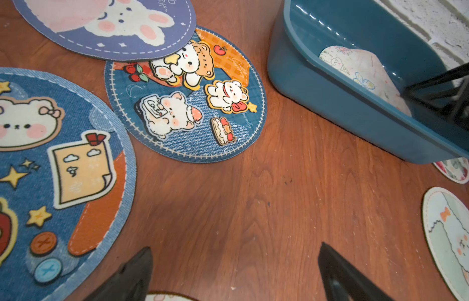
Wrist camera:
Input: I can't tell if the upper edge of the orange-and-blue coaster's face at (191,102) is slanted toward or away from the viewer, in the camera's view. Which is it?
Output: Away
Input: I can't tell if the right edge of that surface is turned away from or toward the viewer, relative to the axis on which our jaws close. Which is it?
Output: Away
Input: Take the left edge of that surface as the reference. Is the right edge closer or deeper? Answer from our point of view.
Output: Deeper
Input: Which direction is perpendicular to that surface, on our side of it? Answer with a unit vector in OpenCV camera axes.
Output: [0.32, -0.35, -0.88]
